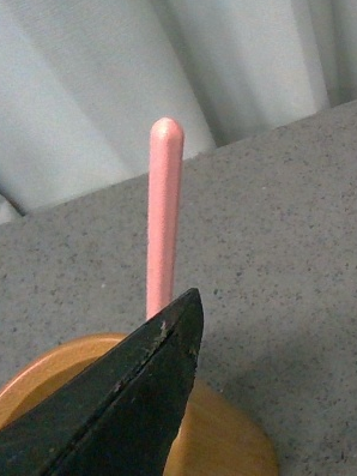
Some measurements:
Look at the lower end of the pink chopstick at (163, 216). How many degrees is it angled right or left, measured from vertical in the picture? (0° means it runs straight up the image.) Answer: 3° left
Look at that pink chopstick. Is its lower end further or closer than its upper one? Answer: further
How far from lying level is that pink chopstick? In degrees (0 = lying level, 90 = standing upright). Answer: 57°
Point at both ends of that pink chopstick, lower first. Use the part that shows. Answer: (158, 317) and (169, 118)
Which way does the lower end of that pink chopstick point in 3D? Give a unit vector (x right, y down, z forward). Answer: (-0.05, 0.84, 0.55)
